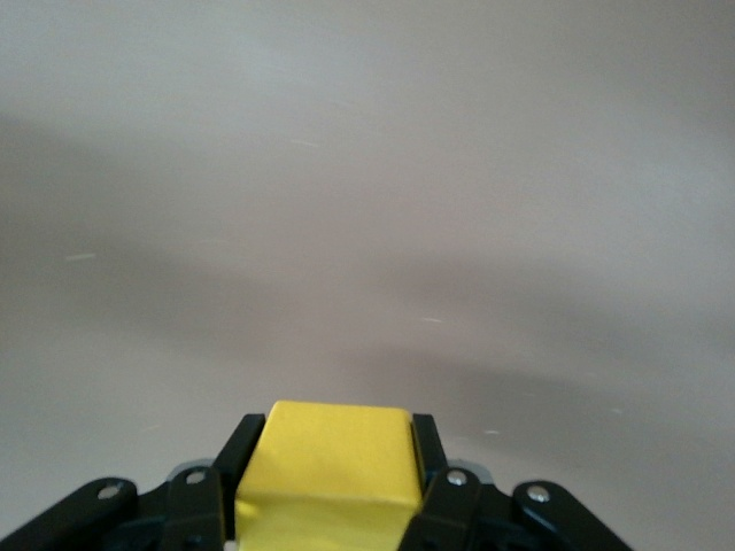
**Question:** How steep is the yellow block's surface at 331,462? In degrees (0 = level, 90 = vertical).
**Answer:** 89 deg

